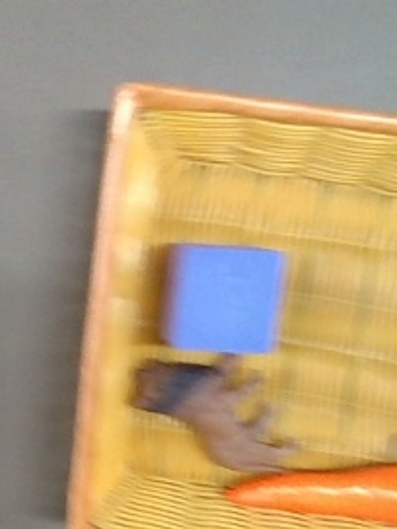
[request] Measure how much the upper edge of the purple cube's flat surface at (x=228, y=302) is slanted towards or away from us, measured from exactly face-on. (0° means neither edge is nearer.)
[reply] 5 degrees towards us
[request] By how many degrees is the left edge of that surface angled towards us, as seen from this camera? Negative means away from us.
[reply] 14
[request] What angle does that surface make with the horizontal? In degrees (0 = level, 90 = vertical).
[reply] 5 degrees
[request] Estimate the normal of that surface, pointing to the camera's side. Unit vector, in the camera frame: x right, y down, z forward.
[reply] (0.21, 0.04, -0.98)
